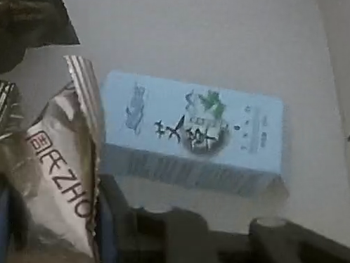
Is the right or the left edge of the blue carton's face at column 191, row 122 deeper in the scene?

Right

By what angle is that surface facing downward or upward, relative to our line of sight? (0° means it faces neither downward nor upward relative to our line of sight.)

Up by 24 degrees

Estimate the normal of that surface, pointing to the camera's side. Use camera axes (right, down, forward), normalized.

(0.13, -0.38, -0.91)

